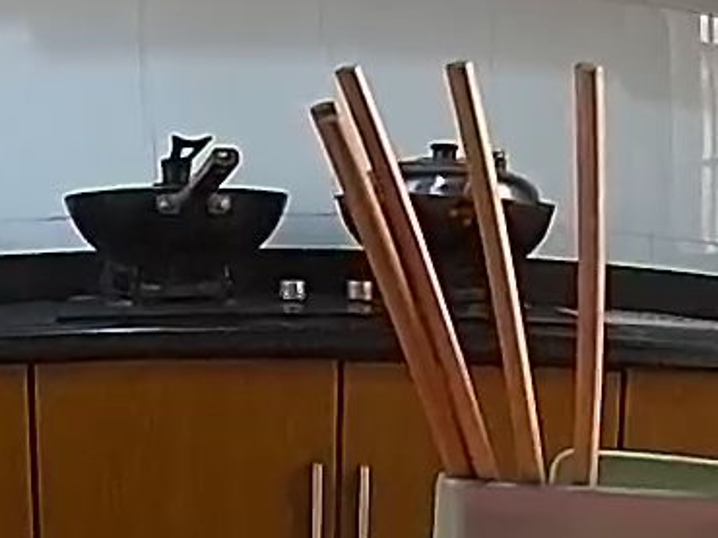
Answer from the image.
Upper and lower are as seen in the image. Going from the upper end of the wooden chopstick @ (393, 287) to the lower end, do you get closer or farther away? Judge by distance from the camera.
Farther away.

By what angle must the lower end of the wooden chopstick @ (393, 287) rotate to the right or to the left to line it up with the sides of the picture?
Turn it left by 20 deg.

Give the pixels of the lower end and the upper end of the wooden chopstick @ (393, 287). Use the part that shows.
(459, 477) and (321, 101)

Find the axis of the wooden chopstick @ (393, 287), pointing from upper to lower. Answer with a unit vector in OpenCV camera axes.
x=0.33, y=0.89, z=0.31

